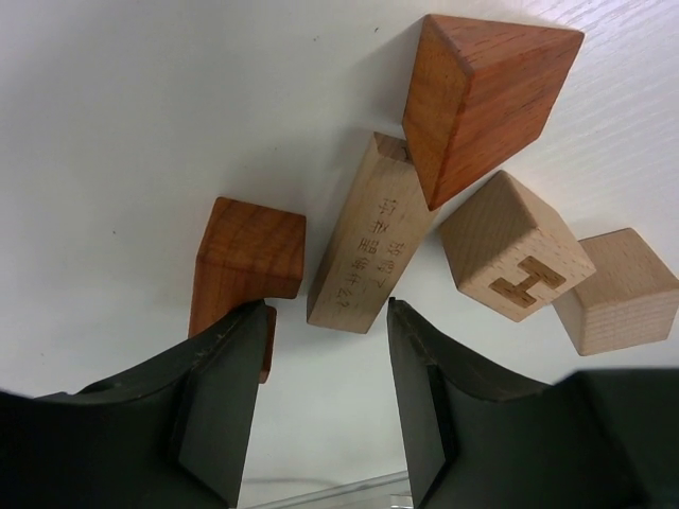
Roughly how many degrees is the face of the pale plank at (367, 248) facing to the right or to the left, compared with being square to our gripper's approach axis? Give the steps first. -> Normal (right, down, forward): [0.01, 0.67, -0.74]
Fingers: [0.00, -0.76, 0.65]
Result: 1° right.
